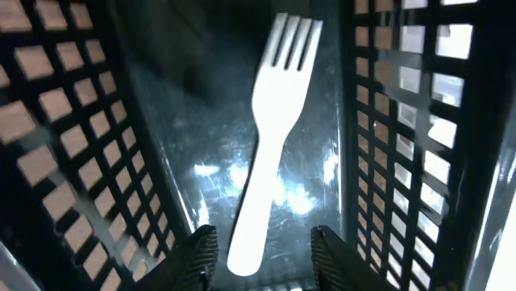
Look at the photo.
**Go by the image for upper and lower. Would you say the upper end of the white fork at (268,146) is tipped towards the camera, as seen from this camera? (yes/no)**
Yes.

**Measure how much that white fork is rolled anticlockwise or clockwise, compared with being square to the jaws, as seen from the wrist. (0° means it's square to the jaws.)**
Clockwise by 9 degrees.

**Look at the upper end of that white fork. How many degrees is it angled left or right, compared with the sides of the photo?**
Right by 11 degrees.

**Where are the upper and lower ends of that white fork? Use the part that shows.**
(294,15) and (243,276)

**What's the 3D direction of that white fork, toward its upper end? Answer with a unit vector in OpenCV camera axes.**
x=0.16, y=-0.90, z=-0.42

